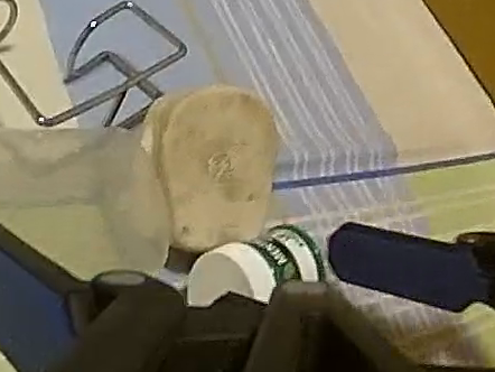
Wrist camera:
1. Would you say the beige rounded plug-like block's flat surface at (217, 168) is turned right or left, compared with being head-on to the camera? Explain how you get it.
Normal (right, down, forward): (0.55, 0.01, -0.83)
Result: Right
